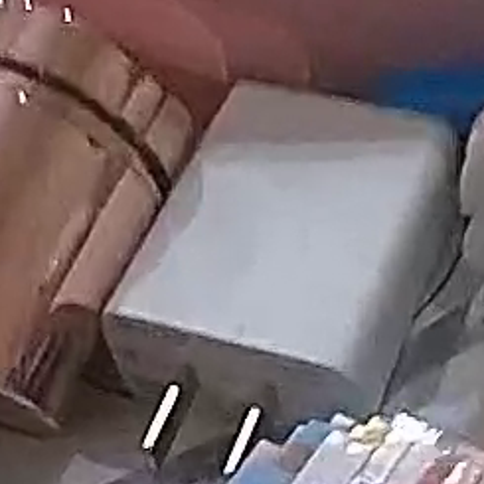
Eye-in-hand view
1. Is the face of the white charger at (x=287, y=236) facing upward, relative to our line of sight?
yep
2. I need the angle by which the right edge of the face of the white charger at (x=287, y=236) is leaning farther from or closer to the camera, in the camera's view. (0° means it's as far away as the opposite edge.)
closer to the camera by 5°
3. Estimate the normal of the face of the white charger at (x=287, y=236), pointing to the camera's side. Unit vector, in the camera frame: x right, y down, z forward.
x=-0.09, y=-0.64, z=-0.76
